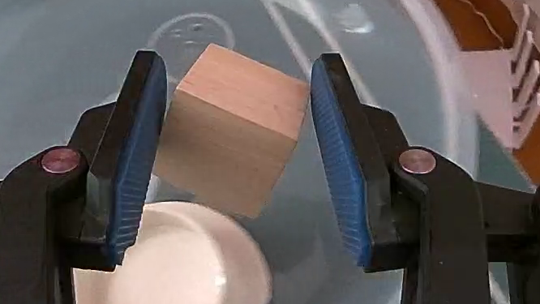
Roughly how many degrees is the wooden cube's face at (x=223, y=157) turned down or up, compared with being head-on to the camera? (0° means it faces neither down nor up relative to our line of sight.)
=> 34° down
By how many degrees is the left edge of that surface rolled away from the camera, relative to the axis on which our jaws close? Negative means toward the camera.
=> 19
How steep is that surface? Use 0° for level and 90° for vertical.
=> 56°
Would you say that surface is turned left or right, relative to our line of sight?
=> left
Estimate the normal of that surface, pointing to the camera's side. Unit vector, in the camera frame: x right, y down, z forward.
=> (-0.25, 0.52, -0.81)
